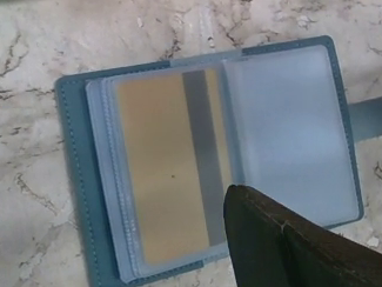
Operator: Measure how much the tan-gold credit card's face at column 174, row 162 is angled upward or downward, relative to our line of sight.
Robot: 2 degrees down.
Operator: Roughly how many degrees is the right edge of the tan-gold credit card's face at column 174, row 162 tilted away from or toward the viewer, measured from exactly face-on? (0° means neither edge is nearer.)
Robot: 28 degrees away.
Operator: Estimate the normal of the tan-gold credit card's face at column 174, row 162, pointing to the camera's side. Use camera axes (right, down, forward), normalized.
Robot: (0.50, 0.00, -0.86)
